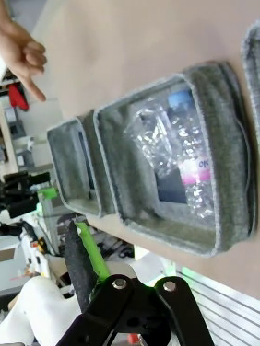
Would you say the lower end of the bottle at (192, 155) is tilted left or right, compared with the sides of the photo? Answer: Right
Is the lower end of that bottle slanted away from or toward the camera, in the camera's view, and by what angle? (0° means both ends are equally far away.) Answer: Toward by 3 deg
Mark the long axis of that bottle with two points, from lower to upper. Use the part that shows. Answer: (203, 219) and (176, 92)
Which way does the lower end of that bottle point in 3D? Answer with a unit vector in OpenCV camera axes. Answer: (0.20, 0.98, -0.05)
